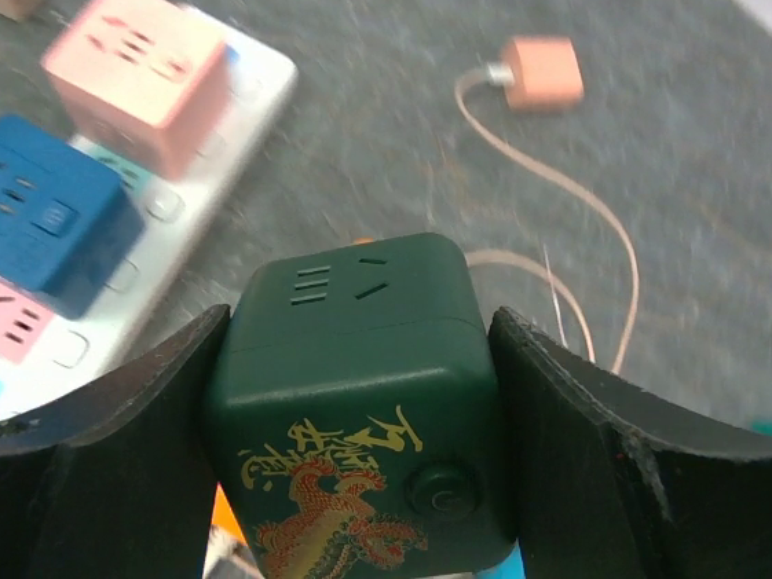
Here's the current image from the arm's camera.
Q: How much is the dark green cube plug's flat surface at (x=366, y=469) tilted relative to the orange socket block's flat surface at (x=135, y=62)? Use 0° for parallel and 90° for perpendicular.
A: 40°.
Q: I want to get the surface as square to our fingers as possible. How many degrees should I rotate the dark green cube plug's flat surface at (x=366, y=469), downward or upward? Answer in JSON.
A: {"turn": "down", "degrees": 29}
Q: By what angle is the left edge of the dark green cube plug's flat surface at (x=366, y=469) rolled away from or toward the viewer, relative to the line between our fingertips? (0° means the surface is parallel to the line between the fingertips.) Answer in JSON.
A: {"direction": "none", "degrees": 0}
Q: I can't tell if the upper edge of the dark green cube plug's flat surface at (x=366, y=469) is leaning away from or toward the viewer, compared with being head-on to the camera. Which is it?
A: Toward.
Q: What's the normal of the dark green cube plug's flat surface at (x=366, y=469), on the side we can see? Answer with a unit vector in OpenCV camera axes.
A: x=0.02, y=0.43, z=-0.90
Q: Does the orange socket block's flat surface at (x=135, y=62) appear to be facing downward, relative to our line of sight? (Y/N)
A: N
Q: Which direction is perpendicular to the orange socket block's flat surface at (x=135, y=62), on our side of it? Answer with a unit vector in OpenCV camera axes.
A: x=0.21, y=-0.22, z=-0.95
